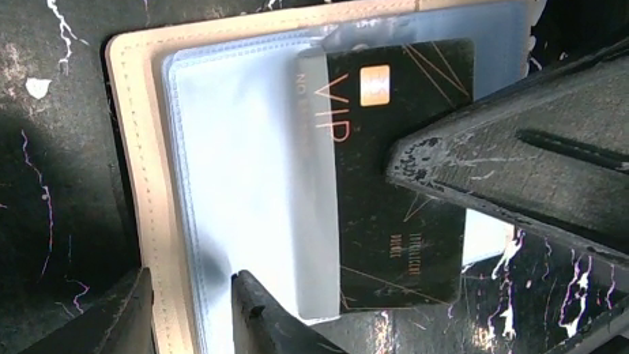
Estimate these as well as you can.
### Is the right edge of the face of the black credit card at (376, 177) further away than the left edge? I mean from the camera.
Yes.

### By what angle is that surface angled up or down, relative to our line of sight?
17 degrees down.

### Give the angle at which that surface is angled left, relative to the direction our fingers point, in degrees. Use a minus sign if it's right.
3

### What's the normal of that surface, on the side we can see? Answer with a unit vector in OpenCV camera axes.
[0.16, 0.28, -0.95]

